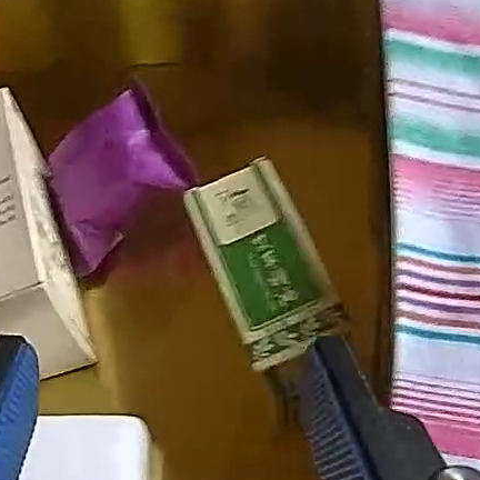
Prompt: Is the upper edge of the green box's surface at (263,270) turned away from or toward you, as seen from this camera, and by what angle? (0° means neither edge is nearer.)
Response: 30° away from me

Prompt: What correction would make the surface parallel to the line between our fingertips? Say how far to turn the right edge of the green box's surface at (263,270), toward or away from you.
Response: Turn it 16° away from me

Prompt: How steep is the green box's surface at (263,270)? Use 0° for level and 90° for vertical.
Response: 2°

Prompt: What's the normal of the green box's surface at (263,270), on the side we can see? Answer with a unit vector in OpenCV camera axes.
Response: (-0.19, -0.53, -0.83)

